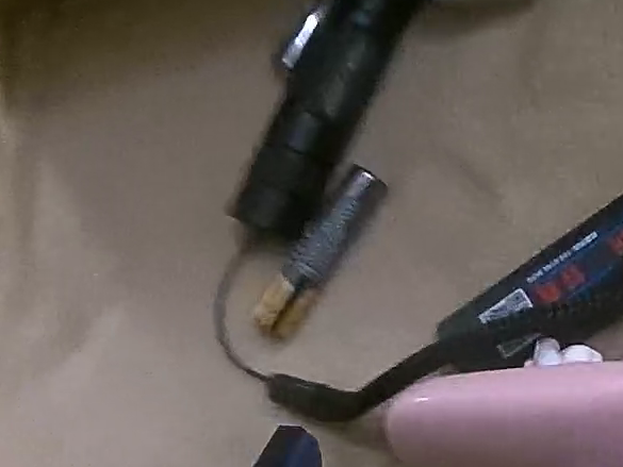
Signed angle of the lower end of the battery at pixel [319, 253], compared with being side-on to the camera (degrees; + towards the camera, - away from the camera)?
-5
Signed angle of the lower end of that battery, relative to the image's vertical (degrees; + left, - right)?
35
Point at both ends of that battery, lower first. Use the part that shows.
[264, 333] and [376, 175]
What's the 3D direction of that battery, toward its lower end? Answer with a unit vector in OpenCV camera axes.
[-0.58, 0.81, 0.06]
